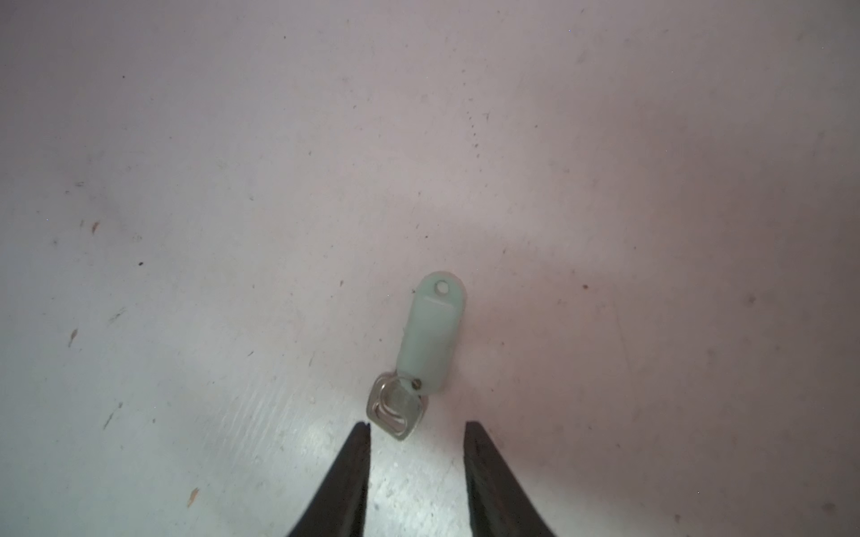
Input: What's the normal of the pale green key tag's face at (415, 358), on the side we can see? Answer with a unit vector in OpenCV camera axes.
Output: [-0.19, -0.12, -0.97]
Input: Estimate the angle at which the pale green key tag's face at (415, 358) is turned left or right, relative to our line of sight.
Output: left by 14 deg
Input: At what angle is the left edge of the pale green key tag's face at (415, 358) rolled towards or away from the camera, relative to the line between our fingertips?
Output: away from the camera by 15 deg
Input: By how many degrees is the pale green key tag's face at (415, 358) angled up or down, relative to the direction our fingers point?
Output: up by 34 deg
